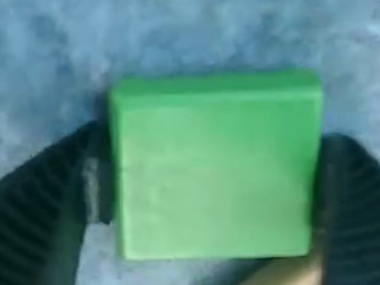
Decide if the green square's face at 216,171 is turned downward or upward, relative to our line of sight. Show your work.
Normal (right, down, forward): (0.04, 0.54, -0.84)
Result: downward
